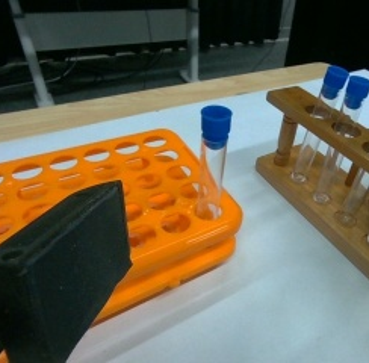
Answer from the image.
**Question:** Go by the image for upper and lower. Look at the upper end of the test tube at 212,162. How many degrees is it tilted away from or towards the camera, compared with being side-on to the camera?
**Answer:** 40 deg towards

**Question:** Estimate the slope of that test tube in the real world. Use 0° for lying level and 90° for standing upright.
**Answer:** 88 deg

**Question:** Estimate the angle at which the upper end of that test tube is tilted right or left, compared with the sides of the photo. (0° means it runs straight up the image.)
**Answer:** 5 deg right

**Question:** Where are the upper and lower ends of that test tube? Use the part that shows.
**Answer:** 217,105 and 207,219

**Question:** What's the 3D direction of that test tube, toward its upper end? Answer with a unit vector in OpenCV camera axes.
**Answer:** x=0.01, y=-0.74, z=-0.67

